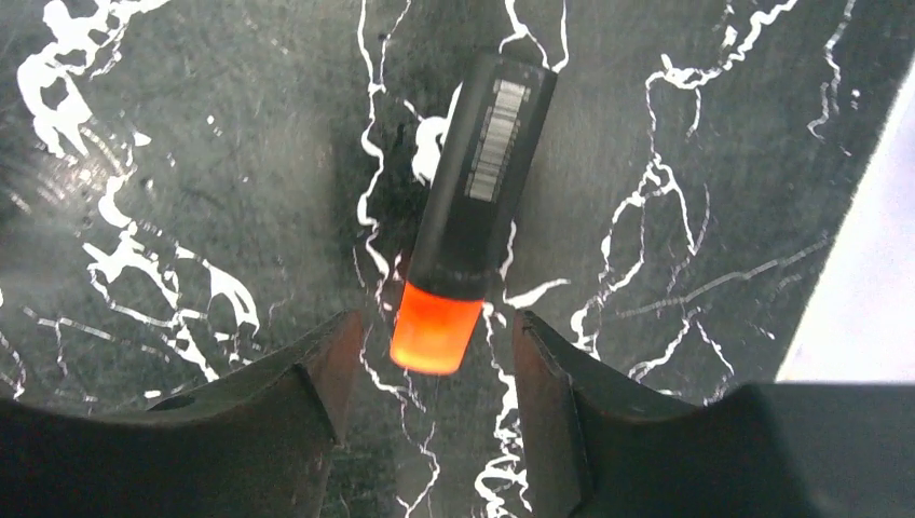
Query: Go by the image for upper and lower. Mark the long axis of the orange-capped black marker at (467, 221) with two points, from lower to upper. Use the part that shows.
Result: (422, 373) and (515, 59)
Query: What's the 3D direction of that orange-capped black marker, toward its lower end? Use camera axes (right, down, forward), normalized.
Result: x=-0.26, y=0.87, z=0.42
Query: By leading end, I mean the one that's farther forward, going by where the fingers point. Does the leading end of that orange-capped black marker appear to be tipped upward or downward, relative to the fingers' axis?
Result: up
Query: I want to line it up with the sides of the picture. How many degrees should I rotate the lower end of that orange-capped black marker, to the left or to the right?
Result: turn it 17° right
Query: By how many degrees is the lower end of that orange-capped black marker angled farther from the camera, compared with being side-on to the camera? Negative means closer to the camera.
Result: 22
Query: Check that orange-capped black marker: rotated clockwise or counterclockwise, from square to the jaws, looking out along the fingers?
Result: CW
